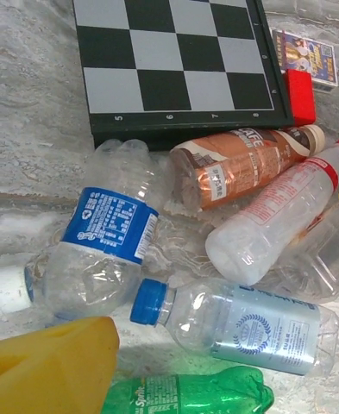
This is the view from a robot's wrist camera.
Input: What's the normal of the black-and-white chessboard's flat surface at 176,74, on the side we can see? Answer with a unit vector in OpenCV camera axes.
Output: x=0.10, y=-0.27, z=-0.96
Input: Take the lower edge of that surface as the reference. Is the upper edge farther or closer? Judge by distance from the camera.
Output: Farther.
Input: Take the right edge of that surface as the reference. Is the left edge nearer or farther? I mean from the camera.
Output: Nearer.
